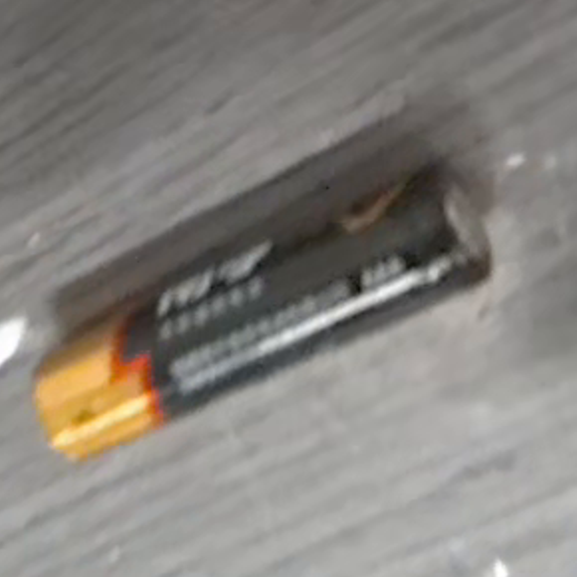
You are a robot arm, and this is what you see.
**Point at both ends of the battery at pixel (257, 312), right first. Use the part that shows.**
(472, 210) and (39, 415)

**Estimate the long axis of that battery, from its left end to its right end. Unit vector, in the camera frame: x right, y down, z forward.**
(0.84, -0.37, -0.38)

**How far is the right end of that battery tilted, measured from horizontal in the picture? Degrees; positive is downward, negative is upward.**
-25

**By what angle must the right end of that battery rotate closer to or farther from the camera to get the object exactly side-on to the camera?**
Turn it 25 degrees farther from the camera.

